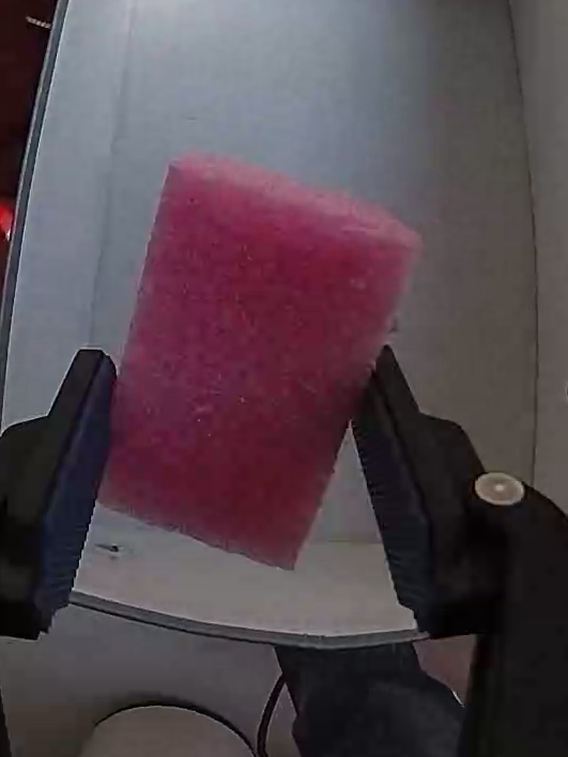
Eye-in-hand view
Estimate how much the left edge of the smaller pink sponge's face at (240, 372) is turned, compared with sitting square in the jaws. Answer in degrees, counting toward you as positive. -8
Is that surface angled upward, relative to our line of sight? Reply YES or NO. NO
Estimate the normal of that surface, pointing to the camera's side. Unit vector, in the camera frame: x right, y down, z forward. x=-0.06, y=0.32, z=-0.94
